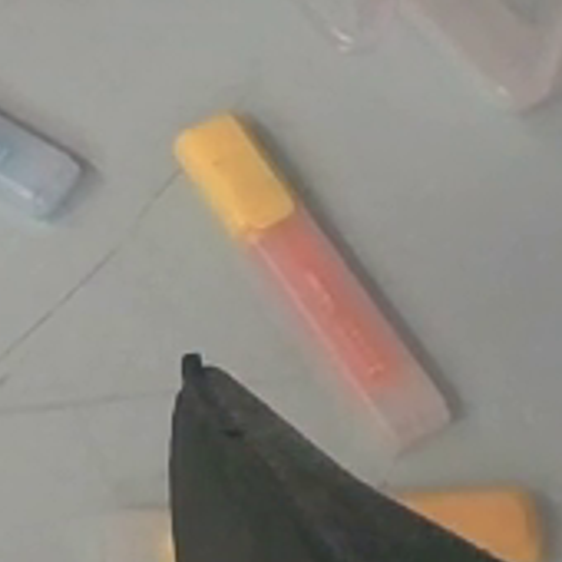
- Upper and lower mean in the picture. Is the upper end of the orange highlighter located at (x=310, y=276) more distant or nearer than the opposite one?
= more distant
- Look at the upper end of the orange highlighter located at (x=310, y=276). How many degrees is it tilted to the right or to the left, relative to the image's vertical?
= 37 deg to the left
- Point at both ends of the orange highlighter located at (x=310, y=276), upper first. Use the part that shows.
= (x=194, y=124) and (x=430, y=435)
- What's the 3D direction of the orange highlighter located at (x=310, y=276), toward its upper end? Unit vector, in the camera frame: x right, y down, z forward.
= x=-0.57, y=-0.77, z=0.28
